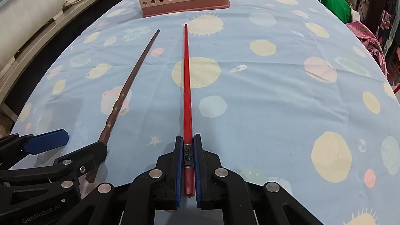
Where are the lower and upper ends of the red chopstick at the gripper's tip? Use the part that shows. (x=189, y=196) and (x=185, y=23)
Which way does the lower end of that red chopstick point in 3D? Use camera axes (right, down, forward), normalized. [0.06, 0.81, -0.59]
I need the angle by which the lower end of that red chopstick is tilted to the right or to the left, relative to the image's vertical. Right by 1°.
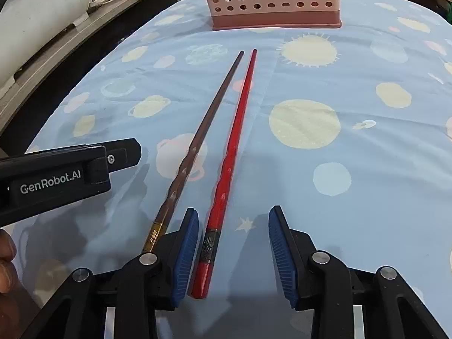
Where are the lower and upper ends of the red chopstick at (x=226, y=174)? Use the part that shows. (x=197, y=298) and (x=255, y=49)
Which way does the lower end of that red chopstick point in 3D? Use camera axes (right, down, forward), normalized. [-0.19, 0.83, -0.52]
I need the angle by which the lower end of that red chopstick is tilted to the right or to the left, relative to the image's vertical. Left by 13°.
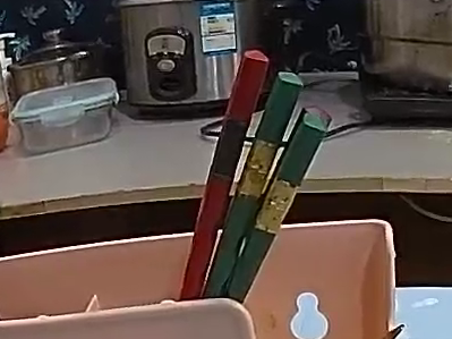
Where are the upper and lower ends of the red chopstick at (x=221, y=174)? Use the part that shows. (x=258, y=50) and (x=188, y=300)
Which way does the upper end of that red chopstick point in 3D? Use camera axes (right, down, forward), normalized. [0.23, -0.89, -0.39]
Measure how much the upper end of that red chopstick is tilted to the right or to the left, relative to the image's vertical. Right by 16°.
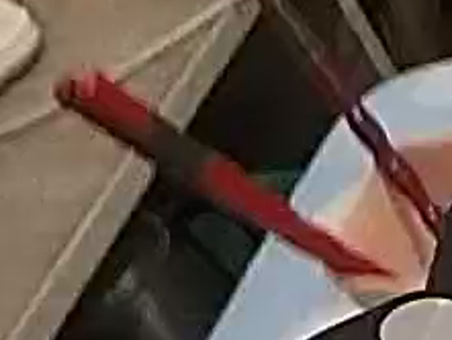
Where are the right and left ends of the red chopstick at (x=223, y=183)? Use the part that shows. (x=386, y=283) and (x=65, y=75)
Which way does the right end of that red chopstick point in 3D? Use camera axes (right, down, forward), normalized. [0.71, 0.46, 0.53]
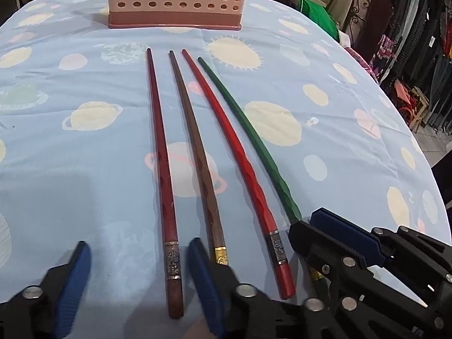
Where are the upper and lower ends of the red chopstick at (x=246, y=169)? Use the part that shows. (x=182, y=50) and (x=289, y=297)
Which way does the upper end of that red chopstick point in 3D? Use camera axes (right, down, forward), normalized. [-0.33, -0.82, 0.47]
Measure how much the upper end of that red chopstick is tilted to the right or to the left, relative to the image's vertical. Left by 23°.
